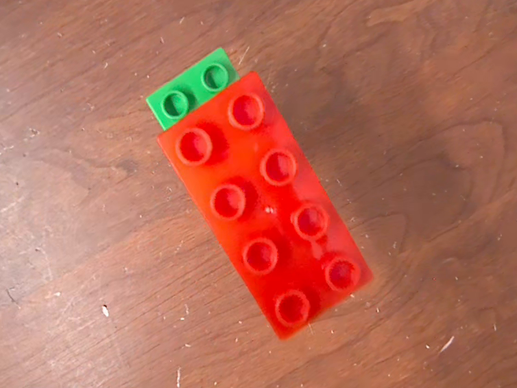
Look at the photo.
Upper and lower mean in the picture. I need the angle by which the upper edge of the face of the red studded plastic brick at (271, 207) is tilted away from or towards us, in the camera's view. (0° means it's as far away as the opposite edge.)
5 degrees towards
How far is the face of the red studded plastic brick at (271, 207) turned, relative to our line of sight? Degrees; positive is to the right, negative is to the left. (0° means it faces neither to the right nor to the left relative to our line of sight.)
4
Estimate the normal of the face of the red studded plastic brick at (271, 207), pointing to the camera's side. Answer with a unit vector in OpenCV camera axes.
(0.04, 0.05, -1.00)
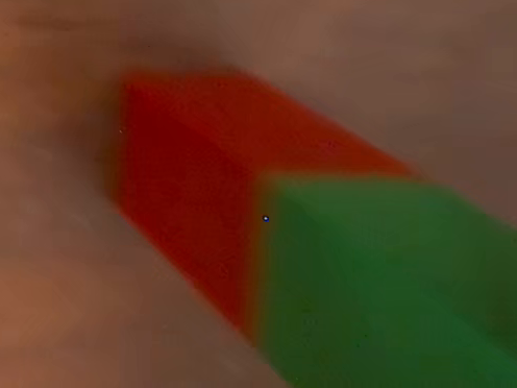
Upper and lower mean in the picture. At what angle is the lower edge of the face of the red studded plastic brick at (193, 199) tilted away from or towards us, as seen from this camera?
3 degrees away
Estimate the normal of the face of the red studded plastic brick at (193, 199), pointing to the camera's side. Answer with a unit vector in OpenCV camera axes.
(-0.84, 0.03, -0.53)
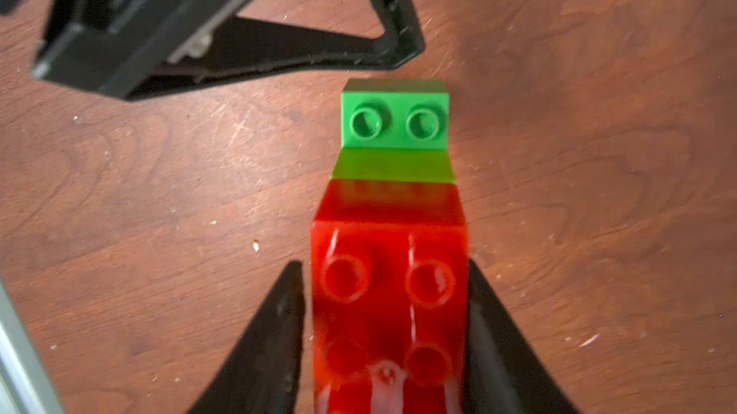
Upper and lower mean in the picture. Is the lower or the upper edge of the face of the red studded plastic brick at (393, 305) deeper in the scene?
Lower
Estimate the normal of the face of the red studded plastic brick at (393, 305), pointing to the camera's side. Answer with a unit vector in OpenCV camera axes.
(-0.09, 0.40, -0.91)
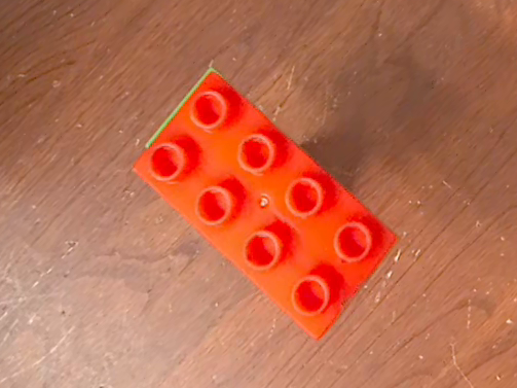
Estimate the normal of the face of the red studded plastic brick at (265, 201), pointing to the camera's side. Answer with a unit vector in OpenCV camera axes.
(-0.26, -0.05, -0.96)
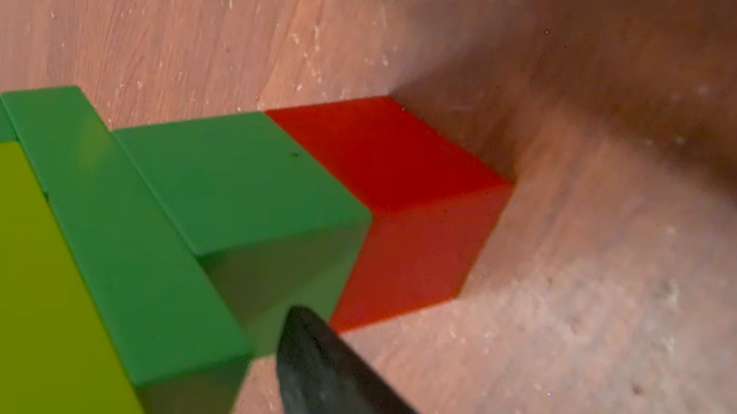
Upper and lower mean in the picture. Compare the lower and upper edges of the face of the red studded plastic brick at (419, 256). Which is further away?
Lower
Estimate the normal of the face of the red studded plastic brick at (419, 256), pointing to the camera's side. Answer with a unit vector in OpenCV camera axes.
(0.66, 0.61, -0.45)
